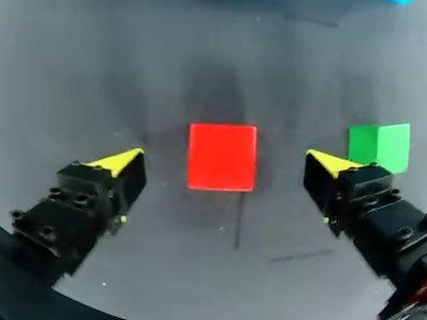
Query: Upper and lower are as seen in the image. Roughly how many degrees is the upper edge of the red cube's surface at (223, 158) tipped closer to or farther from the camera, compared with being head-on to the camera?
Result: Closer by 11 deg
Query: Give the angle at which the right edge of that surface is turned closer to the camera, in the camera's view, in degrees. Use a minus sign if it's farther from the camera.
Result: -2
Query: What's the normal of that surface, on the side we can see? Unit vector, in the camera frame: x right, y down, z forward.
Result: (0.00, 0.20, -0.98)
